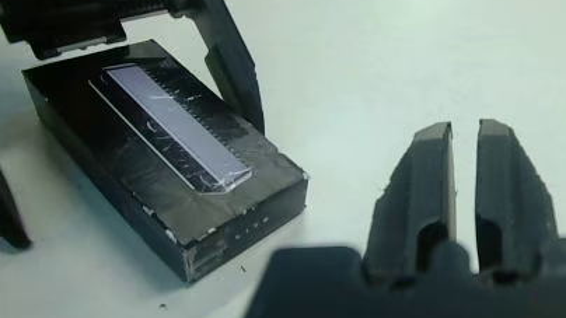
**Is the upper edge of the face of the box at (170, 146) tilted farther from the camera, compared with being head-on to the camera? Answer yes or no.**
yes

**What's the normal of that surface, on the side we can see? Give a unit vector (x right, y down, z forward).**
[0.07, -0.65, -0.75]

